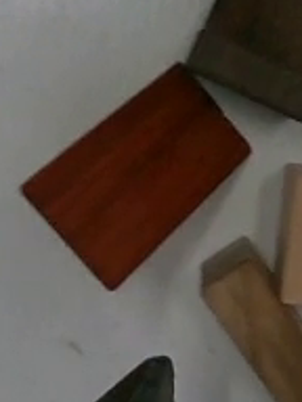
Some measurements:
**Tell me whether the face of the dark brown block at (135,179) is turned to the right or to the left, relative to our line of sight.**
to the right

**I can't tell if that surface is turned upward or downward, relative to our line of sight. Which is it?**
upward

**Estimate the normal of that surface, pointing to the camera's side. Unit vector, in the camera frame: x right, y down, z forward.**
x=0.49, y=-0.33, z=-0.81

